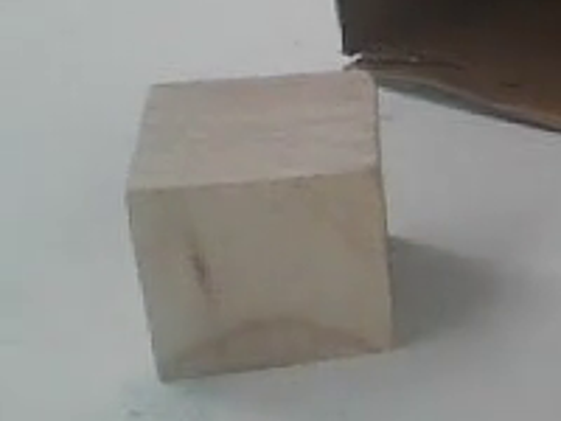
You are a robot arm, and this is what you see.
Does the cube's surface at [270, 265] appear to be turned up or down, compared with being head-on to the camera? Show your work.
Normal (right, down, forward): x=-0.03, y=0.54, z=-0.84
Result: down
